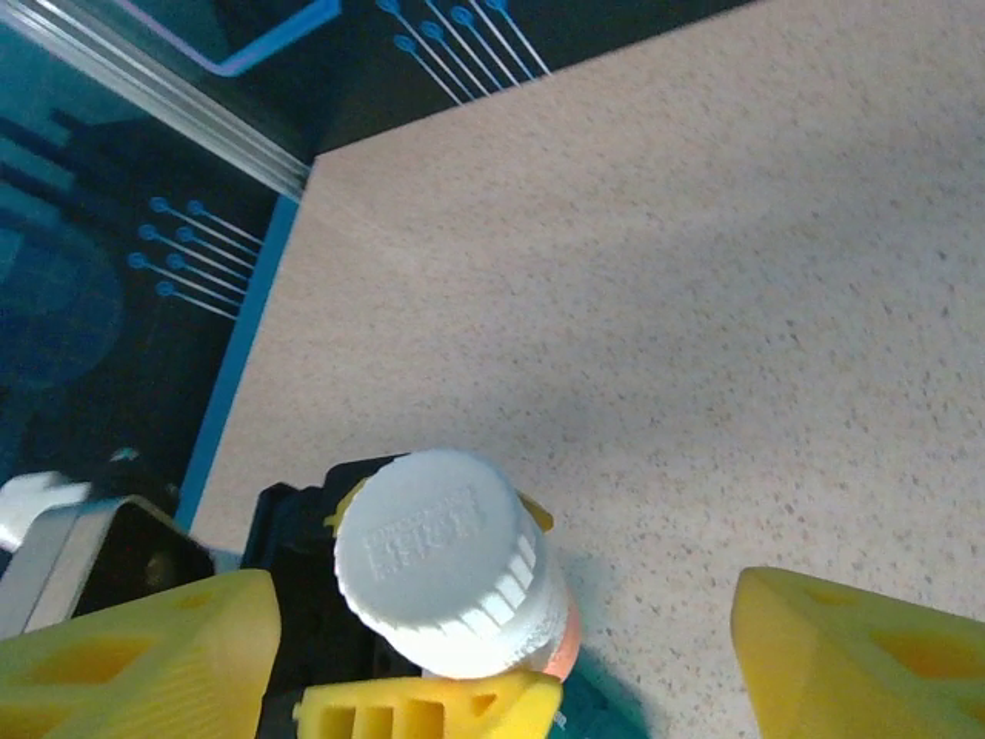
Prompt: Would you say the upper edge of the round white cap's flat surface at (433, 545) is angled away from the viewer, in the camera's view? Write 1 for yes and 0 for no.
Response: 1

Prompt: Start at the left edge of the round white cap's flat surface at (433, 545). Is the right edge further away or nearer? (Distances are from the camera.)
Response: nearer

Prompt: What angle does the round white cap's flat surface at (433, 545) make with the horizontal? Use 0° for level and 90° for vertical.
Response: 26°

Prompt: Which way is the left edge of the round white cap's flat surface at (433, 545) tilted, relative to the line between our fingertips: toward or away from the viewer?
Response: away

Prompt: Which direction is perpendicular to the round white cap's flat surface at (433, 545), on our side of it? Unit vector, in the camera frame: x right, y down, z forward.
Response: [-0.23, -0.58, -0.78]

